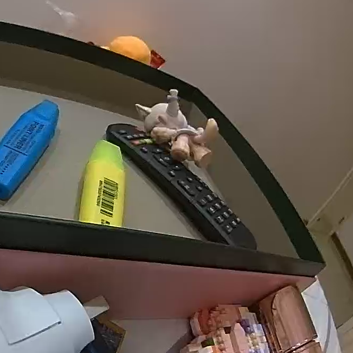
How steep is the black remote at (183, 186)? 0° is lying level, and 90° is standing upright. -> 2 deg
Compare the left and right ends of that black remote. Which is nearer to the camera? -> right
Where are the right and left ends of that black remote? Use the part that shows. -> (248, 257) and (111, 122)
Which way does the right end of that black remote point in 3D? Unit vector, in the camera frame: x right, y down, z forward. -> x=0.72, y=0.64, z=-0.26
